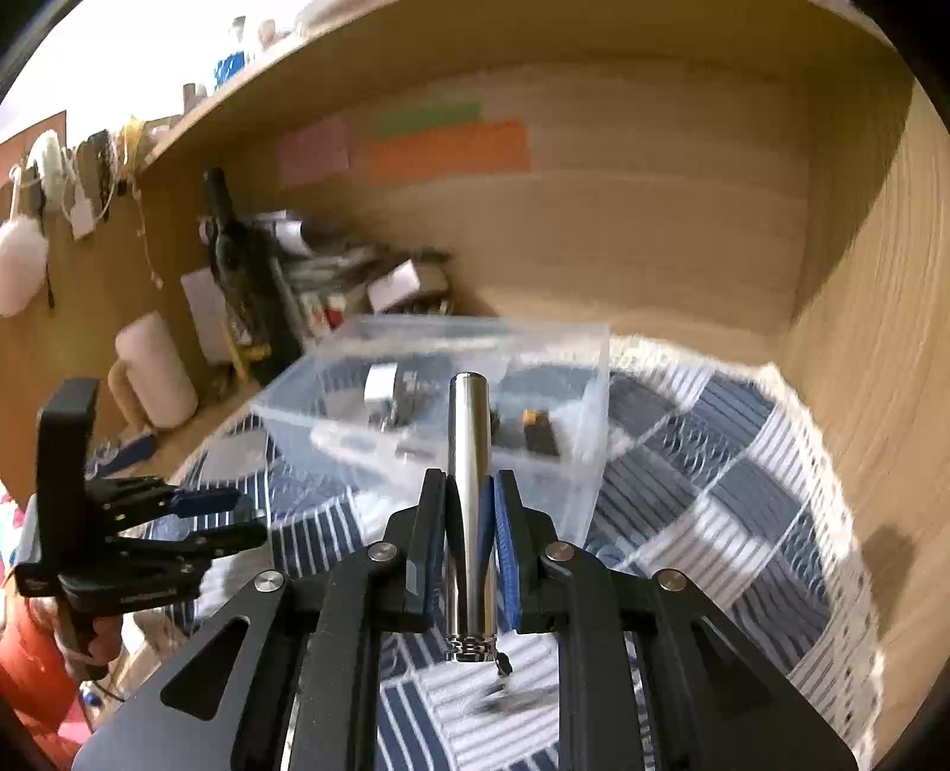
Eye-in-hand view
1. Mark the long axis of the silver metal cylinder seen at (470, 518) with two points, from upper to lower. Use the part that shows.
(470, 372) and (470, 661)
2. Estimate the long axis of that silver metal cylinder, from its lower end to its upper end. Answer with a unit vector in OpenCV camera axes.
[-0.01, -0.83, 0.55]
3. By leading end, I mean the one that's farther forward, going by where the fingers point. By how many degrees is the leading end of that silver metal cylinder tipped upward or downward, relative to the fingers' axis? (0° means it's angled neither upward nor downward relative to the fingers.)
43° upward.
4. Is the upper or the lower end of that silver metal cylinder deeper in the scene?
The upper end.
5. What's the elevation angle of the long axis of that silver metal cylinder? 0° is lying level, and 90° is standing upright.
21°.
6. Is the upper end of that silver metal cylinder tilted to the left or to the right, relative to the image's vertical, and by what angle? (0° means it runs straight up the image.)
0°.
